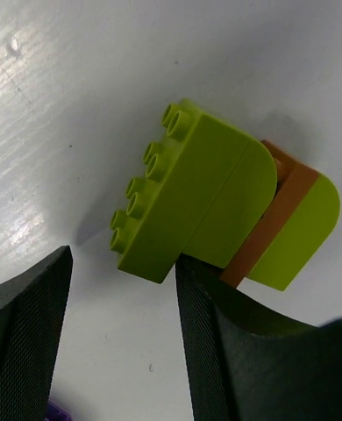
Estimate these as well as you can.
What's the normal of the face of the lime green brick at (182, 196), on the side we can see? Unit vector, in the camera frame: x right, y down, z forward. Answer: (0.13, 0.45, -0.88)
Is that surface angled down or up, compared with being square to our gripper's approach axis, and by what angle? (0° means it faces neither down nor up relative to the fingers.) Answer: 23° up
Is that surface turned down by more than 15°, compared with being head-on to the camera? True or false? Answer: true
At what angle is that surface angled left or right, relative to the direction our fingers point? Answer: 3° right
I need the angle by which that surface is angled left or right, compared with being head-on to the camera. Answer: 10° right
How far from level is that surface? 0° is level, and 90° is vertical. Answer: 1°
